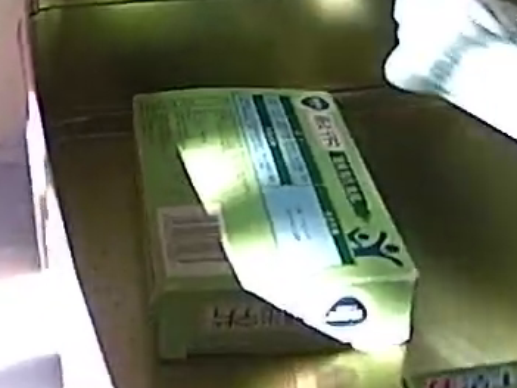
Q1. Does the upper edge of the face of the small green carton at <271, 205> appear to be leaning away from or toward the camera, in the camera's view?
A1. away from the camera

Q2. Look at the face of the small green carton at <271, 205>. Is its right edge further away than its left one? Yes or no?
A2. yes

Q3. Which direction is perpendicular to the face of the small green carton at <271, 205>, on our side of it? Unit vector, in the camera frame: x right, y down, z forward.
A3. x=0.07, y=-0.83, z=-0.55

